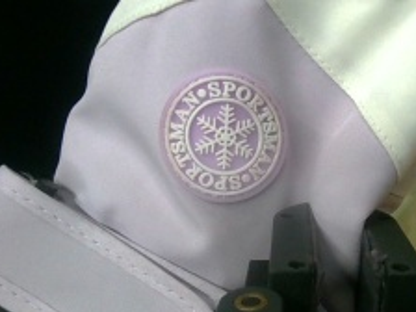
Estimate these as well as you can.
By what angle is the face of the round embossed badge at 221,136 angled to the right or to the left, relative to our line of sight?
9° to the left.

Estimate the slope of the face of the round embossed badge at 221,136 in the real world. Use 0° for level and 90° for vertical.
44°.

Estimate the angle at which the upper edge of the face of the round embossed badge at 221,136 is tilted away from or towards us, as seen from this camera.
7° away from us.

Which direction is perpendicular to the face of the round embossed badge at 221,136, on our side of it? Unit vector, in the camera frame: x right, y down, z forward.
[-0.18, -0.08, -0.98]

